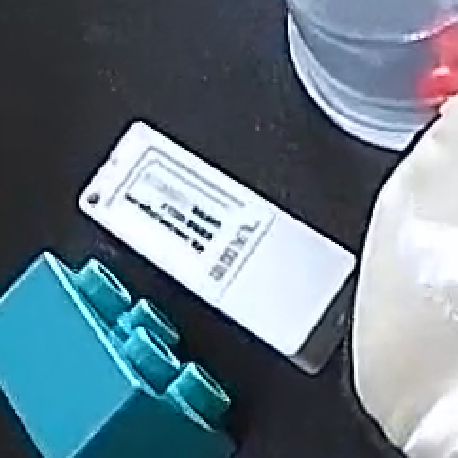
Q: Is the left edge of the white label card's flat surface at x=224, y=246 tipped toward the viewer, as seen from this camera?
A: no
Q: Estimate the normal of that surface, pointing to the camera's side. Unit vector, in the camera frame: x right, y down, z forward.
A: [-0.46, -0.40, -0.79]
